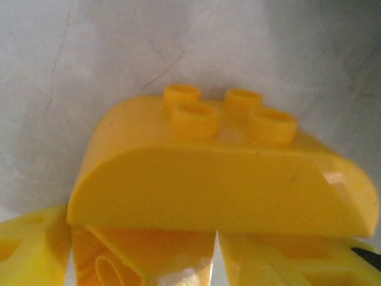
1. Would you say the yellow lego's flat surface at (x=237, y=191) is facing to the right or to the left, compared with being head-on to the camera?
Right.
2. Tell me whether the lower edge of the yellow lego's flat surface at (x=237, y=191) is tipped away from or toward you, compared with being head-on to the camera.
Away.
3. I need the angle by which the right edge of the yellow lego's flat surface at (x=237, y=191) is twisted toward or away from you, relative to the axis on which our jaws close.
Toward by 2°.
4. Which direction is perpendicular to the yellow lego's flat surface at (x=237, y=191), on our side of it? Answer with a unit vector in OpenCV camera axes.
(0.12, 0.38, -0.92)
